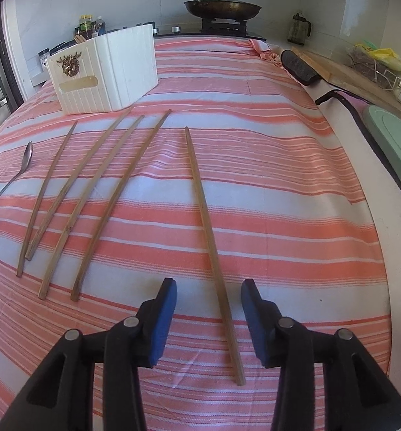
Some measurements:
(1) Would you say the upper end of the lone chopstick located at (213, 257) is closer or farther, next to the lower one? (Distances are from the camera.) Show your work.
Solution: Ends: upper (186, 127); lower (241, 385)
Axis, lower to upper (right, down, forward): x=-0.16, y=-0.82, z=0.54
Result: Farther.
